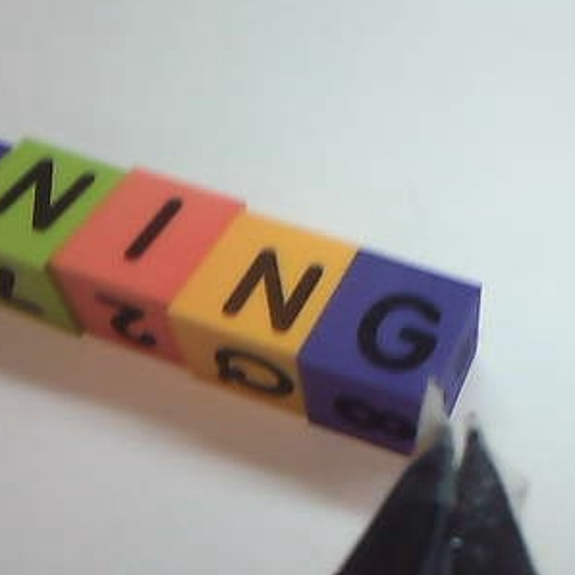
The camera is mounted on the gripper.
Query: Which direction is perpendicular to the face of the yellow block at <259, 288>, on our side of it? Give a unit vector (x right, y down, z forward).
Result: x=-0.12, y=-0.57, z=-0.81
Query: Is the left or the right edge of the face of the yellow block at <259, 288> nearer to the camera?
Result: right
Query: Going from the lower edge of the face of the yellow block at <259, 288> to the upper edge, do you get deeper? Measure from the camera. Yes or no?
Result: yes
